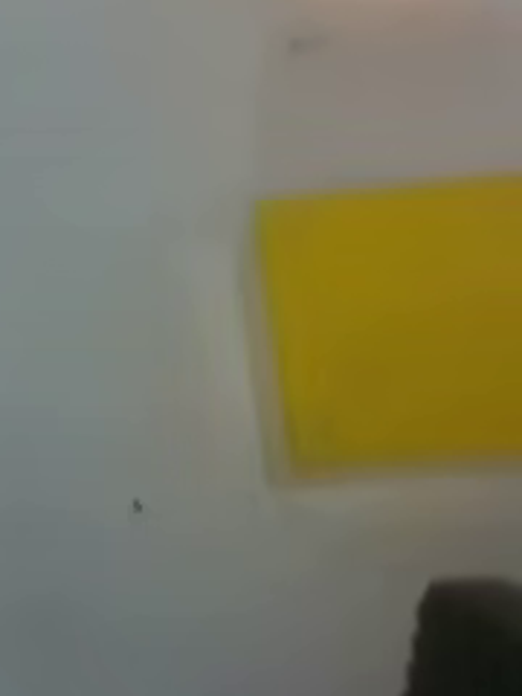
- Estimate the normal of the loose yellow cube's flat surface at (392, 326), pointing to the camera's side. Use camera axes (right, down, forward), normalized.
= [0.06, -0.17, -0.98]
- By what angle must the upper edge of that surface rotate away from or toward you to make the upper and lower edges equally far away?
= turn it toward me by 10°
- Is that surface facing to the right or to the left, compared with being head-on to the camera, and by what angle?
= to the right by 7°
